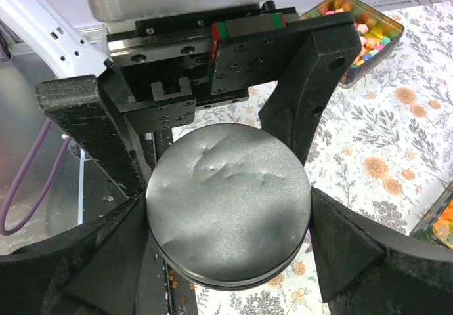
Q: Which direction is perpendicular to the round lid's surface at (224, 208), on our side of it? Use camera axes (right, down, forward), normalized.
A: x=0.02, y=-0.43, z=-0.90
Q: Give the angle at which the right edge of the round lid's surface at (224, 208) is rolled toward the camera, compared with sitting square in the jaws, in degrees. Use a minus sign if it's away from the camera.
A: -2
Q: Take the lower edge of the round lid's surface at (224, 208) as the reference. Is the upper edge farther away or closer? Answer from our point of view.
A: Farther away
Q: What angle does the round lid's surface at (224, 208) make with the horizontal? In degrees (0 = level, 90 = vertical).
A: 3°
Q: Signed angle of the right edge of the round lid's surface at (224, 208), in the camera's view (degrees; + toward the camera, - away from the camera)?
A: -1
